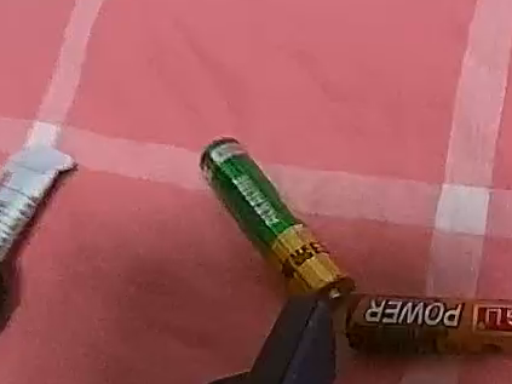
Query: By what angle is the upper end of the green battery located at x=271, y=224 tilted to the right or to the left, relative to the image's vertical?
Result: 38 degrees to the left
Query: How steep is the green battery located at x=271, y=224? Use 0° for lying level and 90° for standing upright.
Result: 5 degrees
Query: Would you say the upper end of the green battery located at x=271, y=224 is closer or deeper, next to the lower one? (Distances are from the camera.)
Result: Deeper
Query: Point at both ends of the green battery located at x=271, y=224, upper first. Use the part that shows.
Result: x=209, y=143 and x=336, y=303
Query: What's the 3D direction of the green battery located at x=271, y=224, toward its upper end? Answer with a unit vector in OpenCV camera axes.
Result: x=-0.50, y=-0.63, z=0.59
